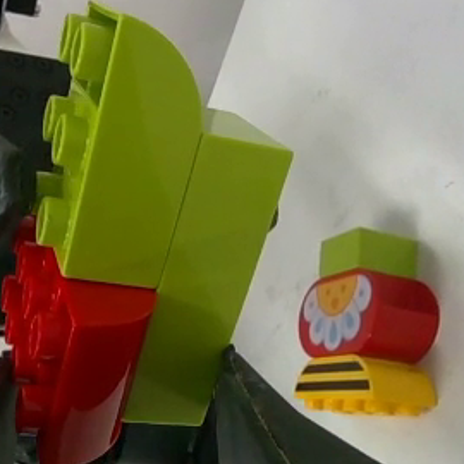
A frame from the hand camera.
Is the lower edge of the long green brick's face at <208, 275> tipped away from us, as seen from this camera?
Yes
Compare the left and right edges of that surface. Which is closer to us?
Left
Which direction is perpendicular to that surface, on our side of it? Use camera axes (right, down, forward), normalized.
[0.33, 0.34, -0.88]
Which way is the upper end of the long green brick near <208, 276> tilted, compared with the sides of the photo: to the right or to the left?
Right
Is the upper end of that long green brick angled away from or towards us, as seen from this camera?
Towards
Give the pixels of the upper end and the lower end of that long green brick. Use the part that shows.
<251, 119> and <164, 432>
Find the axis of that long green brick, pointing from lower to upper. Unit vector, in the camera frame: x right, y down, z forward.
[0.26, -0.93, -0.26]
